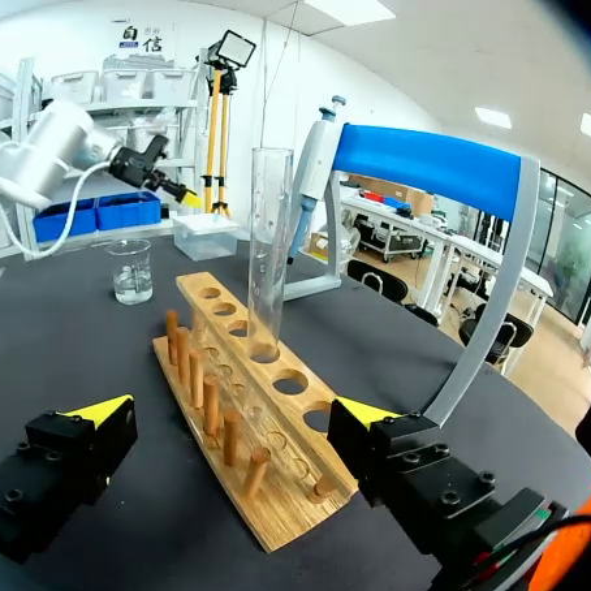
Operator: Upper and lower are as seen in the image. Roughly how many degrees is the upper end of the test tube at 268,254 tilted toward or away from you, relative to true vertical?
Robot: 1 deg toward me
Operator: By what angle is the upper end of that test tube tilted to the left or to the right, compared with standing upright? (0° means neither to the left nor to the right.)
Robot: 2 deg to the left
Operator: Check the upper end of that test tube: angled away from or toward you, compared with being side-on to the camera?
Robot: toward me
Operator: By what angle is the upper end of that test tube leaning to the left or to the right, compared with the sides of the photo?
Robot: 3 deg to the right
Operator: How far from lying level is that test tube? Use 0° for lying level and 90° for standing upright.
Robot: 88 deg
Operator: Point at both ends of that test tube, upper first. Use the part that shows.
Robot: 272,148 and 261,361
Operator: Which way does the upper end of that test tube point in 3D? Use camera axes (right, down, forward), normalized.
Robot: x=0.11, y=-0.87, z=-0.48
